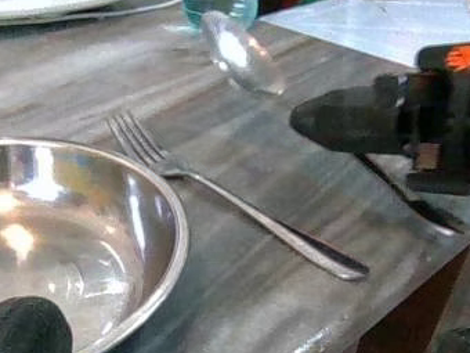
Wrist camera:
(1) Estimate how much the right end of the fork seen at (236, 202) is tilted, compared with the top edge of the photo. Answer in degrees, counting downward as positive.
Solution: 31
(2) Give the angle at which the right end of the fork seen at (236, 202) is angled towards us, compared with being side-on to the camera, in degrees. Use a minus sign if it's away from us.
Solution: 38
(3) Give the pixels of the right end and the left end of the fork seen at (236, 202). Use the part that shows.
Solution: (364, 279) and (104, 124)
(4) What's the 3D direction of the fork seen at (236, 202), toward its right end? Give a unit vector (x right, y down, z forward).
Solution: x=0.70, y=0.39, z=-0.60
